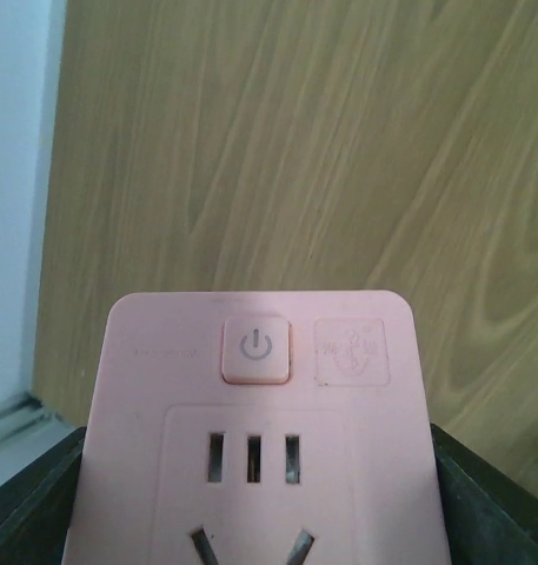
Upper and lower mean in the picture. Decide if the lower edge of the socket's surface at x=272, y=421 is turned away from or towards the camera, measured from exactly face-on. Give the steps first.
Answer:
Normal (right, down, forward): (-0.03, -0.50, -0.86)
Result: Towards
